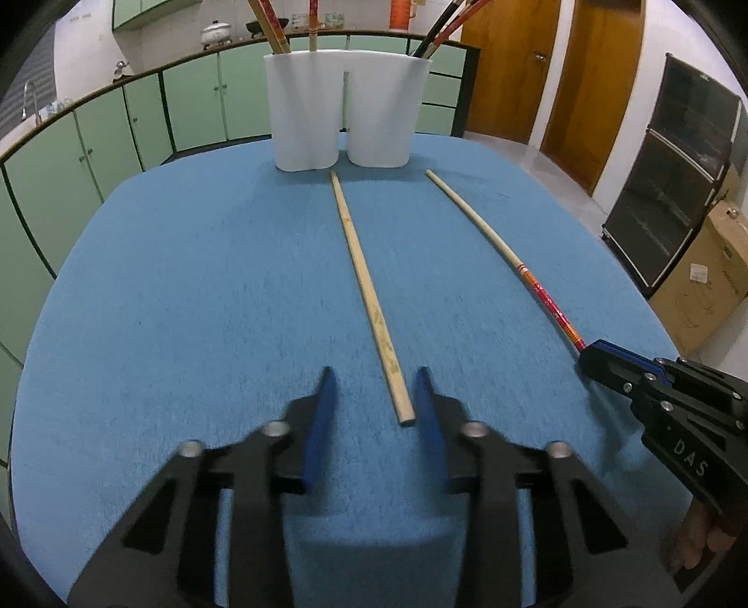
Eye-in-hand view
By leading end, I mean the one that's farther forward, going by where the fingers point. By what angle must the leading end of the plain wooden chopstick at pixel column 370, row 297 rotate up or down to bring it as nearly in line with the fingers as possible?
Turn it 36° down.
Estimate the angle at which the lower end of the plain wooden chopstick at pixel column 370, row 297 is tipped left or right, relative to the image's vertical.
17° right.
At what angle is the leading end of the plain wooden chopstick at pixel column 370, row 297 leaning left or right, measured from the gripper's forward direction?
17° left.
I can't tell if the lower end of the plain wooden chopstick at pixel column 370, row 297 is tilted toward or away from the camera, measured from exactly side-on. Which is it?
Toward.
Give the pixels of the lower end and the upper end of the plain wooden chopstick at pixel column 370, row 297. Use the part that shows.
column 409, row 425 and column 330, row 170
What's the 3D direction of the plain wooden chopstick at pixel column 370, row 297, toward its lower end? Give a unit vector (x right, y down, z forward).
[0.24, 0.76, -0.61]
